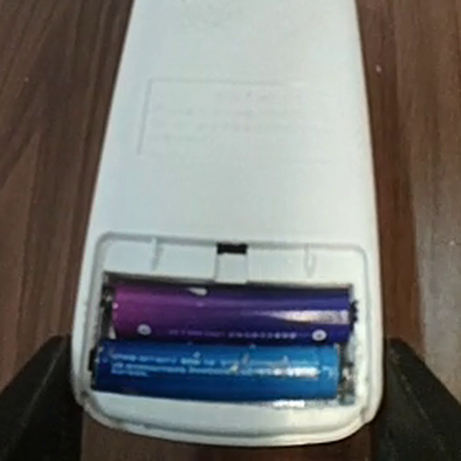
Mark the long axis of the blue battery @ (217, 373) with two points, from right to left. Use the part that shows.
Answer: (339, 372) and (94, 365)
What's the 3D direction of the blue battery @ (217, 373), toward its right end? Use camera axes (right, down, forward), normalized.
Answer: x=1.00, y=0.02, z=0.00
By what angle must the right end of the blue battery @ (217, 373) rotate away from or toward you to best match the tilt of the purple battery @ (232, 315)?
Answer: turn it toward me by 1°
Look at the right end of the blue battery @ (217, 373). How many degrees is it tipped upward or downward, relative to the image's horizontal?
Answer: down by 2°
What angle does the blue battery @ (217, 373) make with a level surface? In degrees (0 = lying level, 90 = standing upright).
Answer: 21°
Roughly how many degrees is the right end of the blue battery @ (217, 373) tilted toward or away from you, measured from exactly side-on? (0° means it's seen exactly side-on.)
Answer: toward by 1°
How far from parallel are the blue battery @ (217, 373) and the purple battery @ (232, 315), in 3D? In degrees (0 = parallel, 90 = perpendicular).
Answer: 1°
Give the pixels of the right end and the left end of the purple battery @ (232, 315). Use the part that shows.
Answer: (352, 313) and (111, 311)
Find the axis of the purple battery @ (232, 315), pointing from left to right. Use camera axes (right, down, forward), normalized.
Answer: x=1.00, y=0.00, z=-0.02
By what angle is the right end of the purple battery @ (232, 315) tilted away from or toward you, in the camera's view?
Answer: toward by 1°
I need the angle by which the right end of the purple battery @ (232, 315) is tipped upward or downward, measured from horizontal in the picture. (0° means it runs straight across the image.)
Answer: 0°
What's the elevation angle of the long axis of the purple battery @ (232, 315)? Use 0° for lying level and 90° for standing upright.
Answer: 20°
